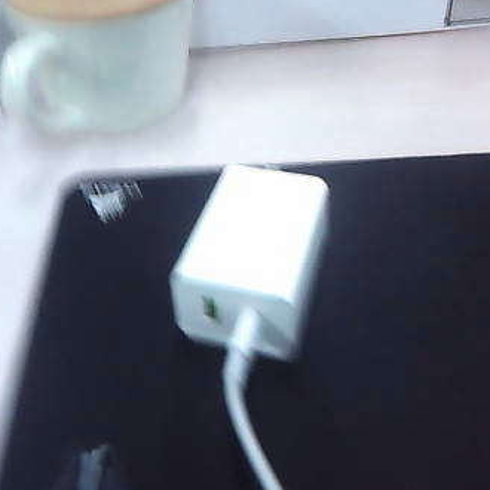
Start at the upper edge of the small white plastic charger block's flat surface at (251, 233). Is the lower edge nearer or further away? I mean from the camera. Nearer
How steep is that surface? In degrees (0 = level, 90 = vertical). 2°
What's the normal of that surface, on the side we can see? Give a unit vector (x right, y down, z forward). x=-0.04, y=-0.72, z=-0.70
